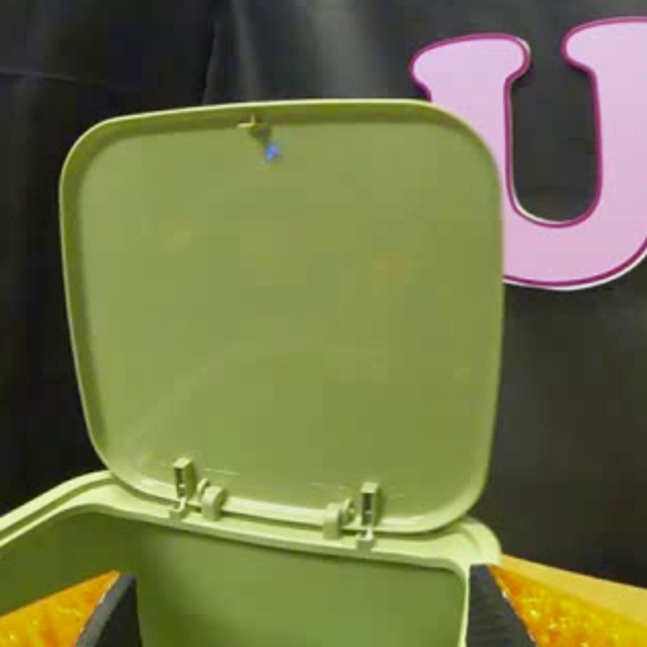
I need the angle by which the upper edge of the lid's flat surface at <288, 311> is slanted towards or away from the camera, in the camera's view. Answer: towards by 12 degrees
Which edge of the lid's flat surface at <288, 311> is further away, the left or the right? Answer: left
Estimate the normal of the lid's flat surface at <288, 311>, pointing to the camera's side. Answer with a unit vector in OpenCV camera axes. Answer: x=-0.22, y=0.23, z=-0.95
